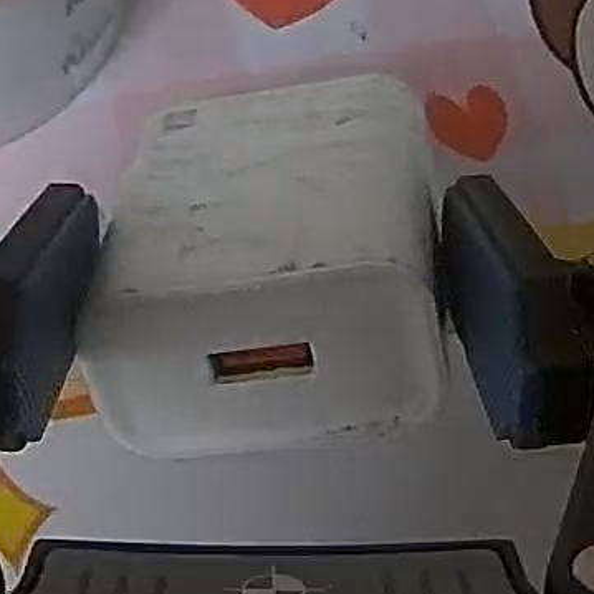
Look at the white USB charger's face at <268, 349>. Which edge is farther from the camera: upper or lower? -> Lower
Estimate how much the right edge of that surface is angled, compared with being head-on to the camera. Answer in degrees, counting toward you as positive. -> 4
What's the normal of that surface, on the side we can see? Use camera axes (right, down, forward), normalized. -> [-0.03, 0.52, -0.86]
